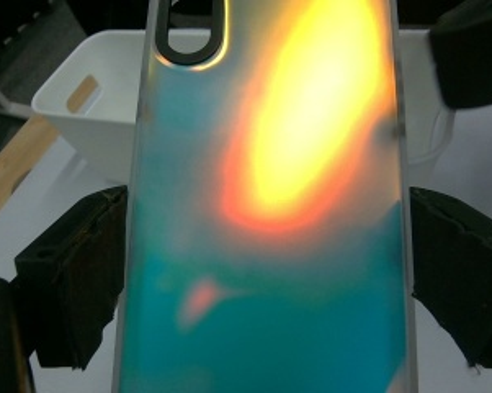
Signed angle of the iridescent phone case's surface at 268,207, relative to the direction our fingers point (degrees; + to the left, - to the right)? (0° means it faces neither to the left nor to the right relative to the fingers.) 0
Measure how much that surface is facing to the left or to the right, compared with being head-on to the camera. 6° right
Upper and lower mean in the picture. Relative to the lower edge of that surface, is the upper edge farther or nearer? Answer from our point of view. Farther
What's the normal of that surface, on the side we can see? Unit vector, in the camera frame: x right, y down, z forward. x=0.04, y=-0.18, z=-0.98
